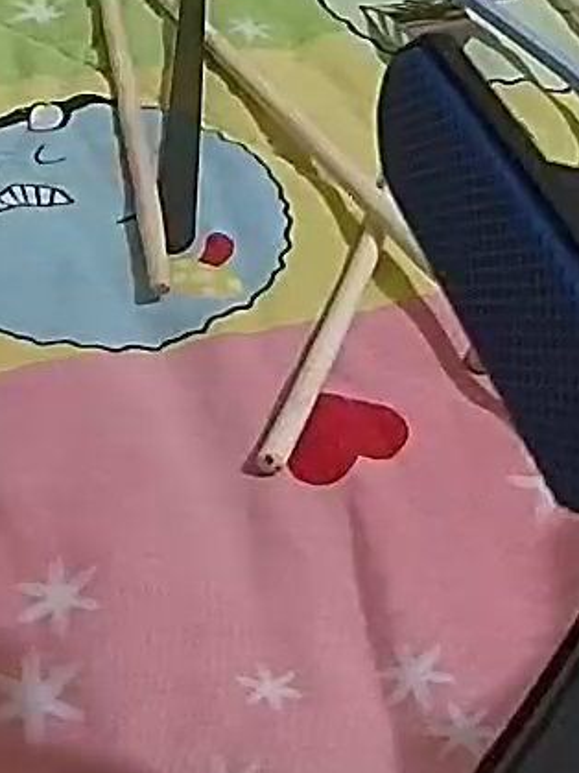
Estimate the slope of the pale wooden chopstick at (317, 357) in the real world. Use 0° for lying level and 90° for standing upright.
2 degrees
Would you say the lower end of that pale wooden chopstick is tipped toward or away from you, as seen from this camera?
toward me
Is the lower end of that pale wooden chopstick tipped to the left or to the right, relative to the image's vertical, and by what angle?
to the left by 25 degrees
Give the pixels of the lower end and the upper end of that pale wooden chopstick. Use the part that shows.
(259, 475) and (371, 236)
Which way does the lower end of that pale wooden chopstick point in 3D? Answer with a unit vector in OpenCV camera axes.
[-0.29, 0.66, -0.70]
